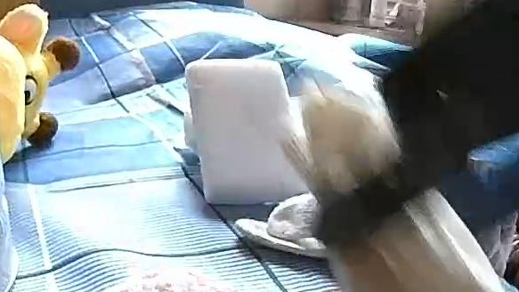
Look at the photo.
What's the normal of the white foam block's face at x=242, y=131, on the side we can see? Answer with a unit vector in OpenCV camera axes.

(0.17, -0.51, -0.84)

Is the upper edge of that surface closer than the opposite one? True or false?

false

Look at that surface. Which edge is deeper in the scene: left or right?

the right edge

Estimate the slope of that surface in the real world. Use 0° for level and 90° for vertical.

45°

